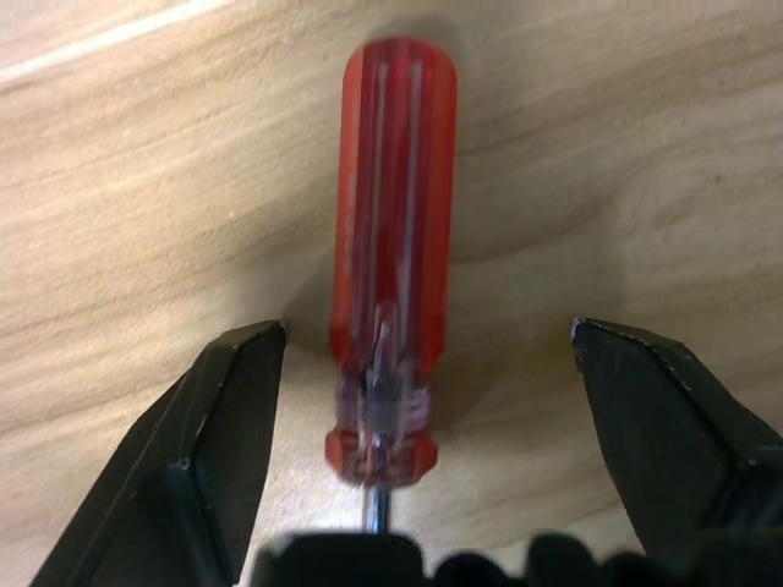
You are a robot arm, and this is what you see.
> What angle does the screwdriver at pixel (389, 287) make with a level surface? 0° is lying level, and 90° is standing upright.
1 degree
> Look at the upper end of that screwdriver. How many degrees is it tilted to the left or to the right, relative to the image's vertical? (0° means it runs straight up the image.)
3 degrees to the right
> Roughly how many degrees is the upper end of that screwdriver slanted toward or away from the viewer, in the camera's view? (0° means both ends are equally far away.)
1 degree toward the viewer
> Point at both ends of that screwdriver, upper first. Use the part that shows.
(400, 37) and (377, 532)
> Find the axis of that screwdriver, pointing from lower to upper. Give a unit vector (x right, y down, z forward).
(0.05, -1.00, -0.02)
